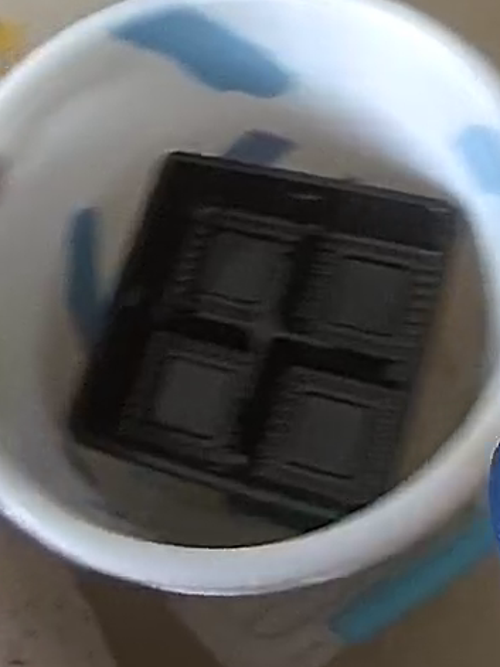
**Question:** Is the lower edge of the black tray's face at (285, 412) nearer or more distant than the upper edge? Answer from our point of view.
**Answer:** nearer

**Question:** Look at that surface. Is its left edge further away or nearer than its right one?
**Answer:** further away

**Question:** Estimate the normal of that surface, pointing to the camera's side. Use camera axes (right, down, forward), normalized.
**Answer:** x=-0.21, y=-0.28, z=-0.94

